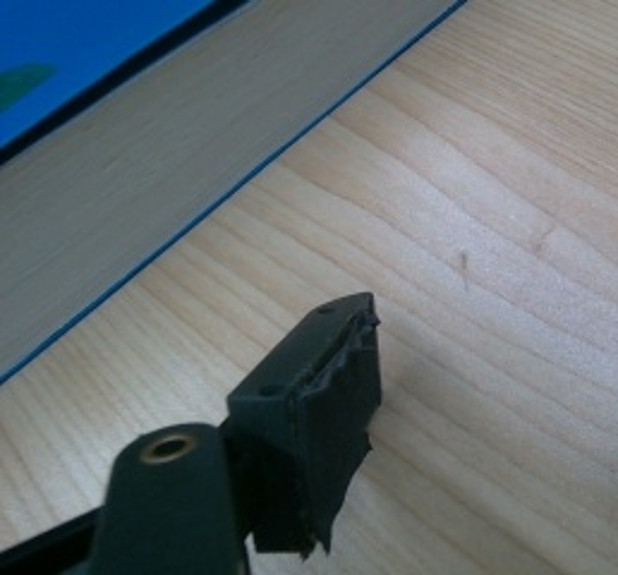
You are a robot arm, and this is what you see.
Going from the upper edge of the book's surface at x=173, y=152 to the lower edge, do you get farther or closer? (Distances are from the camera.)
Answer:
Farther.
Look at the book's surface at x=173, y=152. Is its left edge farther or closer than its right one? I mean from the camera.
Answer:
Closer.
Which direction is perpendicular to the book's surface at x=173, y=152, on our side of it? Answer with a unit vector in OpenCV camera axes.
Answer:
[0.66, 0.52, -0.55]
